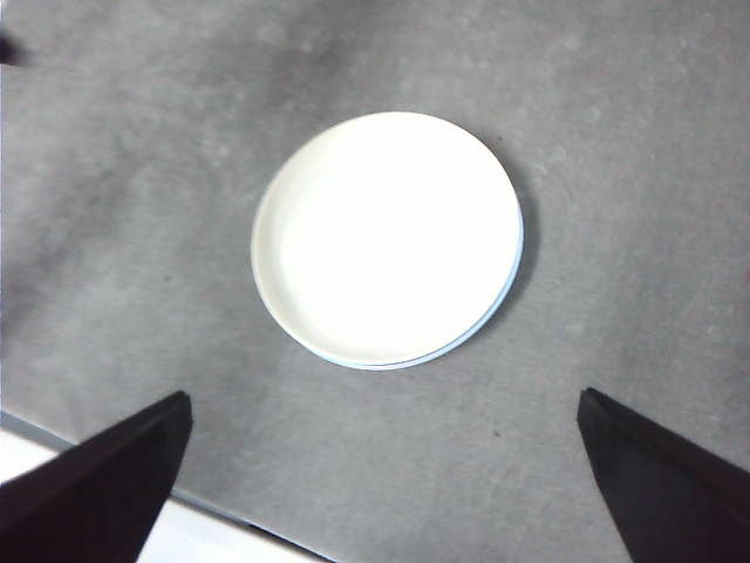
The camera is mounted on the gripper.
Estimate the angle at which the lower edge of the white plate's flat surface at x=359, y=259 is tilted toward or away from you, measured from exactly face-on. Toward by 22°
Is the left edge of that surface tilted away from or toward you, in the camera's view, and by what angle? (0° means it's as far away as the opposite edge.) Away by 12°
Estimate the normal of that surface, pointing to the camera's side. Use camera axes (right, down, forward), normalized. [-0.16, -0.34, -0.93]
